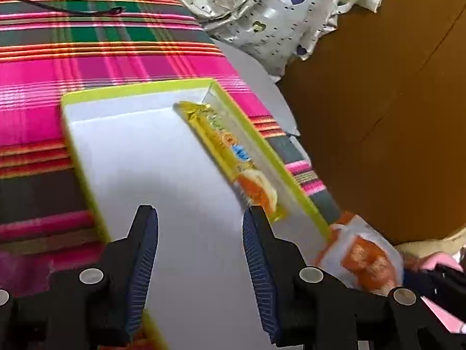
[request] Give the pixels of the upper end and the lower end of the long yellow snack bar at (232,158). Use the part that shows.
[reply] (184,97) and (280,218)
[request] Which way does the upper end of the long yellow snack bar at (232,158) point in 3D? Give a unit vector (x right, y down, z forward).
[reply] x=-0.57, y=-0.75, z=0.33
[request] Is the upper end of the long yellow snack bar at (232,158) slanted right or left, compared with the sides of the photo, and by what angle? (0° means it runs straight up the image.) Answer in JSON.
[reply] {"direction": "left", "degrees": 38}
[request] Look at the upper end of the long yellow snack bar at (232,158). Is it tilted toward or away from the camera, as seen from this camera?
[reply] Away.
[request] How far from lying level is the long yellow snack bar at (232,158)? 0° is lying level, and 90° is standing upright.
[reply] 2°.
